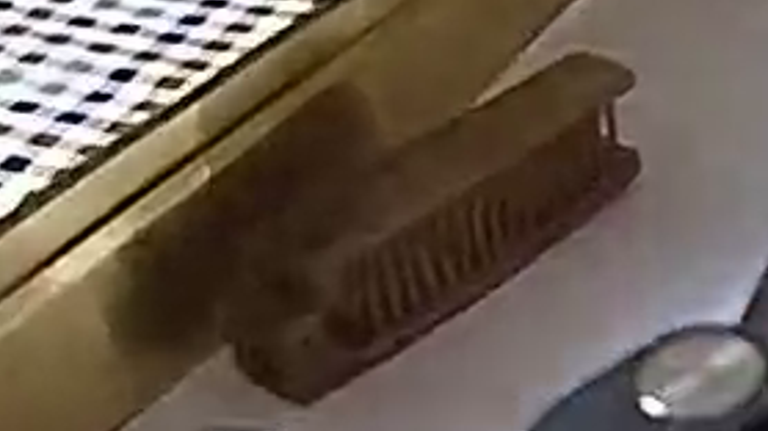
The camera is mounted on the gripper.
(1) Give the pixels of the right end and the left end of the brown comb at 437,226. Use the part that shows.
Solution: 640,86 and 237,365
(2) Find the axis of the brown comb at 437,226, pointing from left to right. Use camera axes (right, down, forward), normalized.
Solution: [0.70, -0.46, 0.54]
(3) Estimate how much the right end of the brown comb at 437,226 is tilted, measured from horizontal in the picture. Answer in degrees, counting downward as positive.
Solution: -35
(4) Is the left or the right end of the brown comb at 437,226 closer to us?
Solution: left
